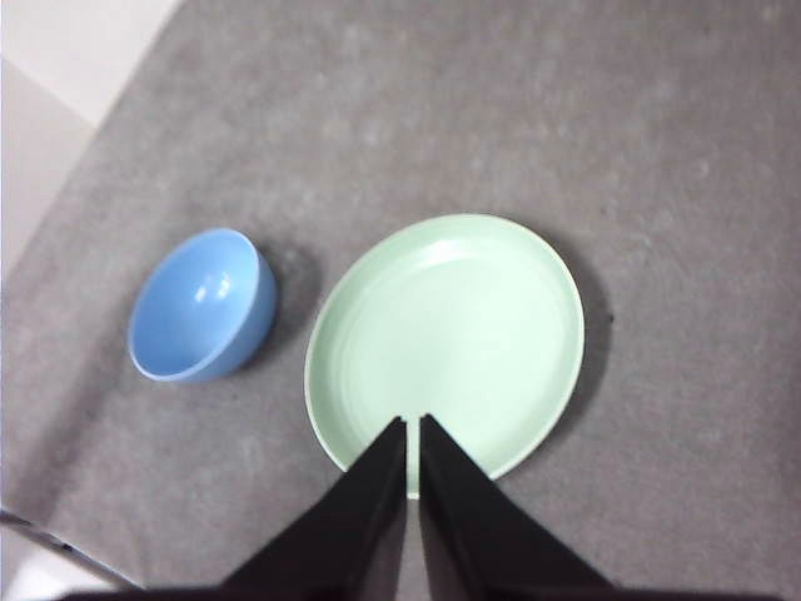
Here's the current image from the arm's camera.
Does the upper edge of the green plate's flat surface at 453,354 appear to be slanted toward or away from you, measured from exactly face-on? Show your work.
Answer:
Normal (right, down, forward): x=-0.44, y=-0.43, z=-0.79
Result: Away
